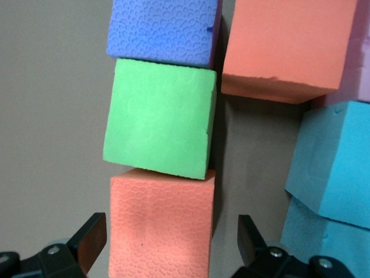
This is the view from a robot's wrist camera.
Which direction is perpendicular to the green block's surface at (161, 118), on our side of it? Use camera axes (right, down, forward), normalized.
x=-0.15, y=0.00, z=-0.99

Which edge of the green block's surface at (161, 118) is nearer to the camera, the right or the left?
the right edge

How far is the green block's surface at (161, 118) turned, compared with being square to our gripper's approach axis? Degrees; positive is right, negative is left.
-8

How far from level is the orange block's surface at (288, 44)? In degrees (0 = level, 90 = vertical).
1 deg

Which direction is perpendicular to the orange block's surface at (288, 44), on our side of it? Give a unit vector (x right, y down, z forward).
x=-0.12, y=0.02, z=-0.99

